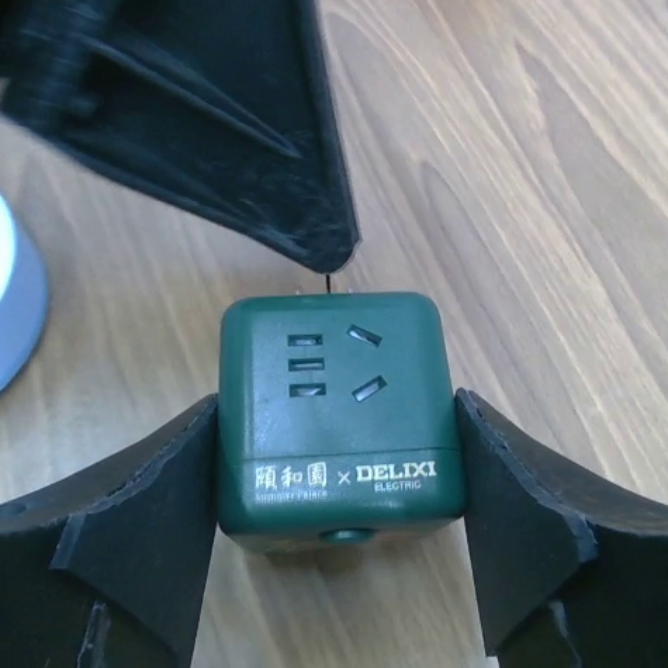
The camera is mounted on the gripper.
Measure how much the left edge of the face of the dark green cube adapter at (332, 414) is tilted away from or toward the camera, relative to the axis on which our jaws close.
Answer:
Toward the camera by 5°
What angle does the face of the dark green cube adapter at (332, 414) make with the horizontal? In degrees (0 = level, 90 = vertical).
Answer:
2°
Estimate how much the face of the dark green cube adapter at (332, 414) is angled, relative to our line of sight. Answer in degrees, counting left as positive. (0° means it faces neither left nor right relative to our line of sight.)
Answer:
-1
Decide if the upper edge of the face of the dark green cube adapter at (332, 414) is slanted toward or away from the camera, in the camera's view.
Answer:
Away from the camera
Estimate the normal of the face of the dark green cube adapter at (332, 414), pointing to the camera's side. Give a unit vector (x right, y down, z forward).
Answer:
[0.03, -0.43, -0.90]
